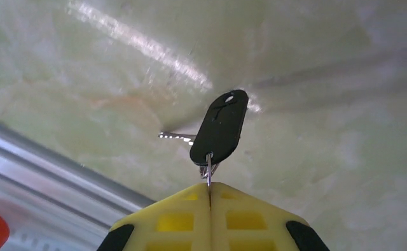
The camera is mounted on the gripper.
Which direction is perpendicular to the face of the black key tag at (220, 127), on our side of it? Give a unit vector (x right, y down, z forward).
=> x=-0.42, y=-0.75, z=-0.51
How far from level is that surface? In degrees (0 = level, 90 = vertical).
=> 85°.
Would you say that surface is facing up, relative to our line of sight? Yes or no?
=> Yes.
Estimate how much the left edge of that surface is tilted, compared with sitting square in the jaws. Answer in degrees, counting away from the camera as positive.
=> 23
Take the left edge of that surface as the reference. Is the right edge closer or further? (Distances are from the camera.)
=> Closer.
